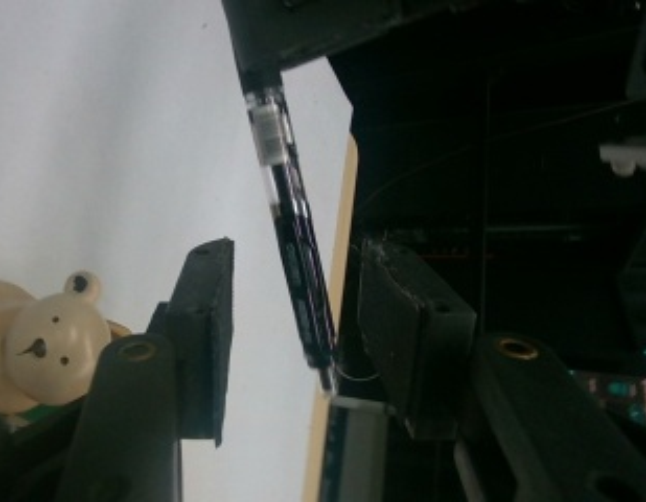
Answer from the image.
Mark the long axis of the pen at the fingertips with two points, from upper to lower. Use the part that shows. (258, 67) and (329, 394)
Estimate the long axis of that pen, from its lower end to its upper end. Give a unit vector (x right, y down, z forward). x=-0.20, y=-0.96, z=-0.20
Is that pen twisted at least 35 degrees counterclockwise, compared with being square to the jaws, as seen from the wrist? Nope.
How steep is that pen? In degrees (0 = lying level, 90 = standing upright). 5 degrees.
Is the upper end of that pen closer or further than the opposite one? Closer.
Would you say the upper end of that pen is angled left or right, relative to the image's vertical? Left.
